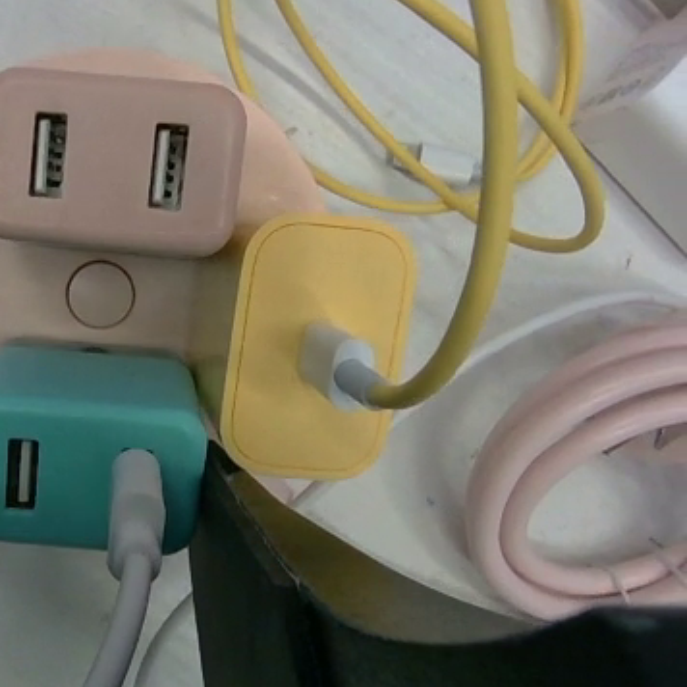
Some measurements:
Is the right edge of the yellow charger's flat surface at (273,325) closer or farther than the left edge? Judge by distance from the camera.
Farther

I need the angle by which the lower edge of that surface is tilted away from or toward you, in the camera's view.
Away from me by 1 degree

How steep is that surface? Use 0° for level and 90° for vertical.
2 degrees

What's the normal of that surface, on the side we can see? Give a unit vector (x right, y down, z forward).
(0.35, 0.04, -0.94)

